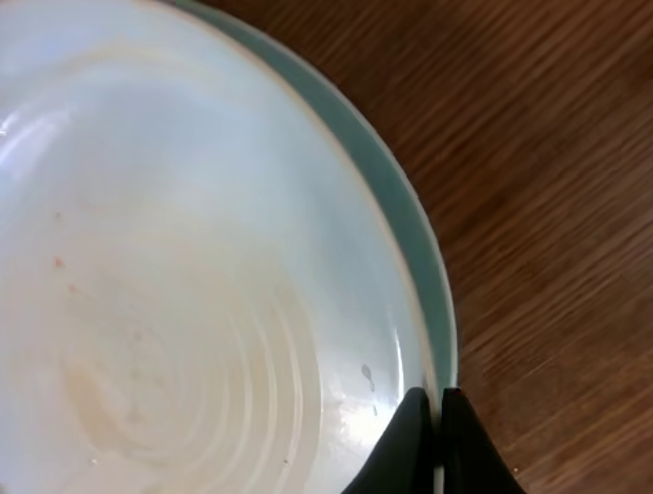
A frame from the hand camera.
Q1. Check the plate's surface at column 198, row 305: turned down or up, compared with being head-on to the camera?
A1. Down.

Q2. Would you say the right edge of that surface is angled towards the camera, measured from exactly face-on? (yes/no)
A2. Yes.

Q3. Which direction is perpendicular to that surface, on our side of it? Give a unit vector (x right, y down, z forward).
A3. [-0.36, 0.18, -0.92]

